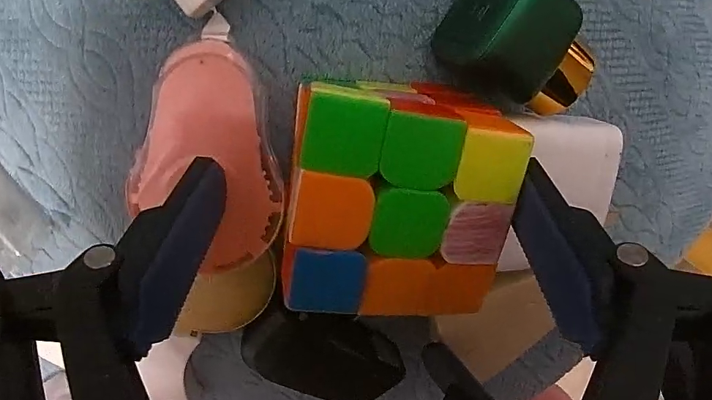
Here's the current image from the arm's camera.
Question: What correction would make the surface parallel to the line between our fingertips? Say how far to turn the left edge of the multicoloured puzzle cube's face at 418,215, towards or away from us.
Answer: Turn it 7° away from us

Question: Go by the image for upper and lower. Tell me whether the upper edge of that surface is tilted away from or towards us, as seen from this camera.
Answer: Towards

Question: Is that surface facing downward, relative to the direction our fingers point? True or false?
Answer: False

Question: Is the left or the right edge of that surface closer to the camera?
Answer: Left

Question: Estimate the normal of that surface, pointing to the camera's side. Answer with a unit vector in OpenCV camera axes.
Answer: x=0.13, y=0.39, z=-0.91

